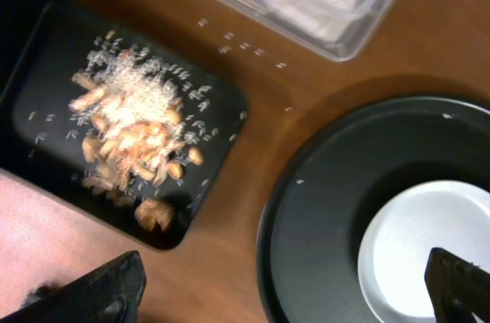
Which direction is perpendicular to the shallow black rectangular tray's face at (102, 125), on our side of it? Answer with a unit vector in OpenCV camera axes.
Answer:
[-0.13, 0.04, -0.99]
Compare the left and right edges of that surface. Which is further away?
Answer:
the left edge
